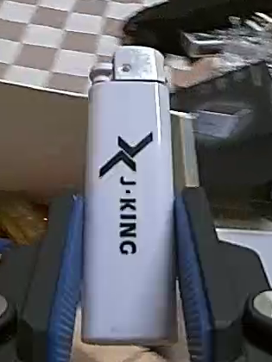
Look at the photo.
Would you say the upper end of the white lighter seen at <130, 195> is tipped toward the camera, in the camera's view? no
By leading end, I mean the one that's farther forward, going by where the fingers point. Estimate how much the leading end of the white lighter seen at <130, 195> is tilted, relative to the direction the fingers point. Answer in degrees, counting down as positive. -40
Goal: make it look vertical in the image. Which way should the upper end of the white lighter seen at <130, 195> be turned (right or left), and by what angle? turn it left by 2°
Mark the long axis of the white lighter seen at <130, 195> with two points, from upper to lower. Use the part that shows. <134, 46> and <125, 344>
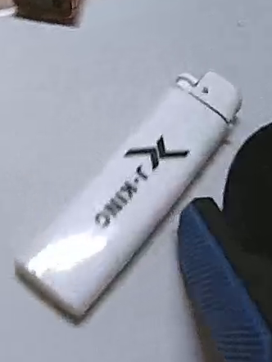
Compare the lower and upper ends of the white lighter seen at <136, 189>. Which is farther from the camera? upper
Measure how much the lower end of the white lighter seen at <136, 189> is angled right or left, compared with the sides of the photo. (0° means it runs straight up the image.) left by 39°
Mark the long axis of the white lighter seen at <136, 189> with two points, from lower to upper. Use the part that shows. <42, 296> and <222, 76>
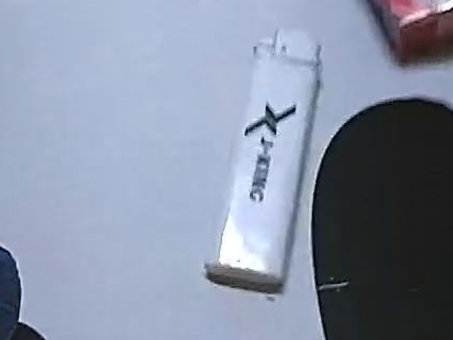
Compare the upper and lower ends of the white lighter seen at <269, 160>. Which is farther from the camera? upper
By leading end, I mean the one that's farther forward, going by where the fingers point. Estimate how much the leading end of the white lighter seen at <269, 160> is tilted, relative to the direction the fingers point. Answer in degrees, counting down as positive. -42
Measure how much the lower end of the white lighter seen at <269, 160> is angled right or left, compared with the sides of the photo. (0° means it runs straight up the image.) left by 9°
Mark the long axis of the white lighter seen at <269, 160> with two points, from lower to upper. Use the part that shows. <248, 289> and <290, 30>
